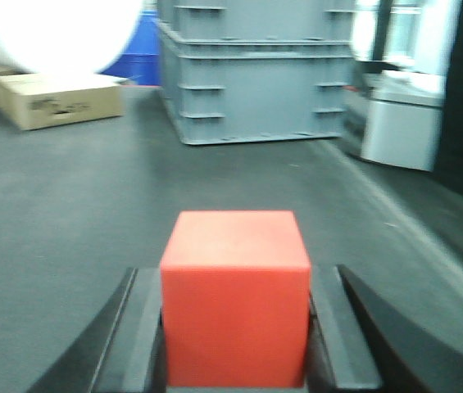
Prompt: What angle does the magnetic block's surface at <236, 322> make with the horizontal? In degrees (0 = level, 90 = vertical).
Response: 85°.

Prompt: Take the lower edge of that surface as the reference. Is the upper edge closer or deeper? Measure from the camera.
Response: Closer.

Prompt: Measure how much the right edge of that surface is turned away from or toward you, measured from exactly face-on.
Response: Away from me by 4°.

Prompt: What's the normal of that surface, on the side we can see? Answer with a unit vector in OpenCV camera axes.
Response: [0.04, 0.39, -0.92]

